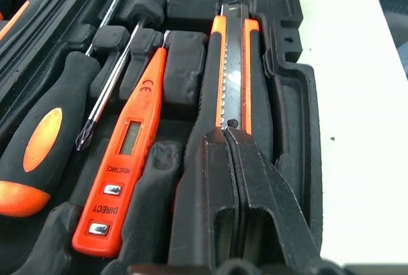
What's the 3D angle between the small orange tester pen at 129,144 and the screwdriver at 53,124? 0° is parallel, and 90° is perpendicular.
5°
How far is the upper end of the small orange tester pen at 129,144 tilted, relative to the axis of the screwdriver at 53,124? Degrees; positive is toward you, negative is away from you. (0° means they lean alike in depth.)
2
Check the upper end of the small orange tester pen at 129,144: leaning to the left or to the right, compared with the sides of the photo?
to the right
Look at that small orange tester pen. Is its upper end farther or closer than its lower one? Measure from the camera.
farther
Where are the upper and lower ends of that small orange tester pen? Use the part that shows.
164,46 and 91,255
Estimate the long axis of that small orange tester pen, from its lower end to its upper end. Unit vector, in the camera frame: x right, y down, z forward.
[0.15, -0.86, 0.49]
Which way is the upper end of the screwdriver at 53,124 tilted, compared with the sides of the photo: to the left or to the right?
to the right
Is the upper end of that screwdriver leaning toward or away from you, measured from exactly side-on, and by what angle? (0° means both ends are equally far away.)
away from me by 29°
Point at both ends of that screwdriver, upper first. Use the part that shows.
91,44 and 8,216
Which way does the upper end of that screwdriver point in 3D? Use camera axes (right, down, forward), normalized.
[0.07, -0.86, 0.51]
